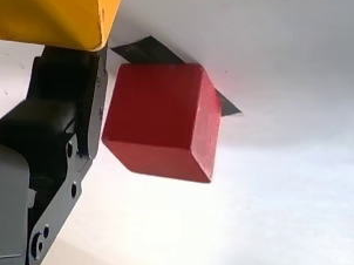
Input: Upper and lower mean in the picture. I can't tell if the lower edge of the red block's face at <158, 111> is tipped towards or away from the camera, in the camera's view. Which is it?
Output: towards
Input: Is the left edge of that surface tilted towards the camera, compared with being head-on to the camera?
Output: no
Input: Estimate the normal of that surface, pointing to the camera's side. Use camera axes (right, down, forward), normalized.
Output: x=-0.24, y=-0.42, z=-0.87
